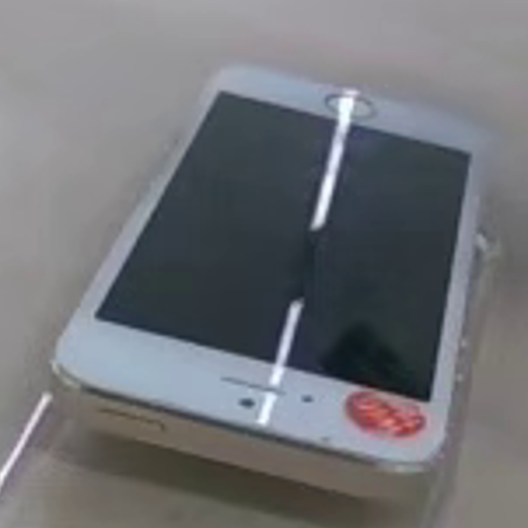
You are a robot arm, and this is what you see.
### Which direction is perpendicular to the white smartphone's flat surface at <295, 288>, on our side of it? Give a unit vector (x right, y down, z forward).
(0.15, -0.86, -0.49)

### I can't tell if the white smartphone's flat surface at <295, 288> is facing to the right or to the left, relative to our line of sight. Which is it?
to the right

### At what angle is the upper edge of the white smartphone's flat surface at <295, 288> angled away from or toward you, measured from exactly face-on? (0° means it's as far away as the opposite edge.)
away from me by 59 degrees

